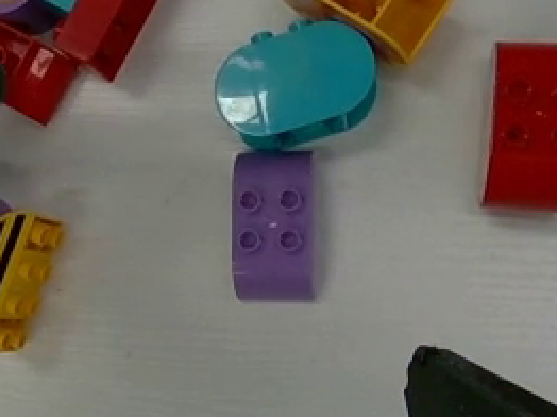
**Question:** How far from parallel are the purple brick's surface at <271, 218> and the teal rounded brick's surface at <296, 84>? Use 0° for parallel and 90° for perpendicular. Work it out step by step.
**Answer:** Normal (right, down, forward): x=-0.12, y=-0.14, z=-0.98
Other normal: x=-0.13, y=-0.10, z=-0.99
Result: 3°.

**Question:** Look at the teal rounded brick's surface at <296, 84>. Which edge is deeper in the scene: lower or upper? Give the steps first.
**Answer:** Normal (right, down, forward): x=-0.13, y=-0.10, z=-0.99
Result: Upper.

